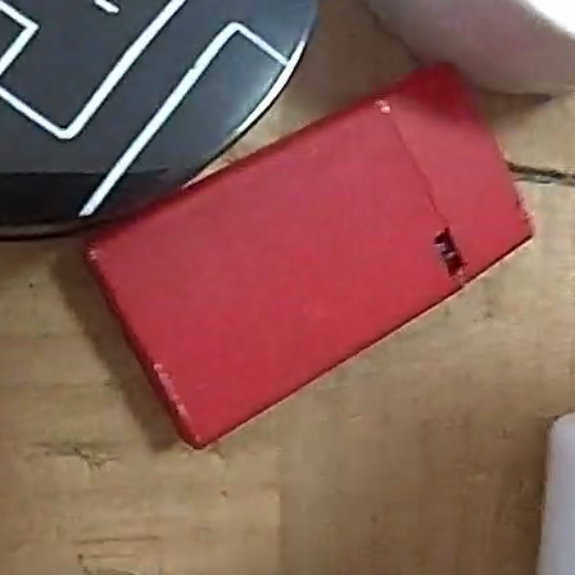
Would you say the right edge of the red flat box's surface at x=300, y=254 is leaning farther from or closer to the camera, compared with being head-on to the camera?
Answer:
Farther from the camera.
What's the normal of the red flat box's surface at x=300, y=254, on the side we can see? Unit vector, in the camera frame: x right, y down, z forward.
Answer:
x=0.28, y=0.06, z=-0.96
